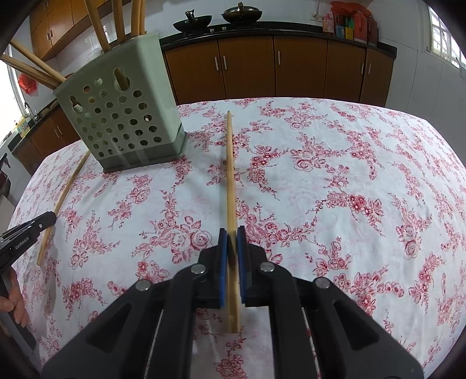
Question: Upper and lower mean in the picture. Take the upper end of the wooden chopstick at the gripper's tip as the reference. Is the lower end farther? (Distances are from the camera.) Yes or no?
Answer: No

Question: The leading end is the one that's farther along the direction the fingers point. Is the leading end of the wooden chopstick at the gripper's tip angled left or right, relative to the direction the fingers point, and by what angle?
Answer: 2 degrees left

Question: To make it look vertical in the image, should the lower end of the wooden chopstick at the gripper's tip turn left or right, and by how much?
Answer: Turn it 1 degree left

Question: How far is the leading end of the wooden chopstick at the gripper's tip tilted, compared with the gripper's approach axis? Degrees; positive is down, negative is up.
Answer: -36

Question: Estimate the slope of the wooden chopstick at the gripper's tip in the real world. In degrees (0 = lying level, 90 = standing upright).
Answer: 1 degree

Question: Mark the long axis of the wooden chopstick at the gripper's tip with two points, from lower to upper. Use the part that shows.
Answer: x=234, y=332 and x=228, y=110

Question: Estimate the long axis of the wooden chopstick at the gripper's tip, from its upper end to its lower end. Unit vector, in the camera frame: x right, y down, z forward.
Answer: (0.03, 0.77, -0.63)

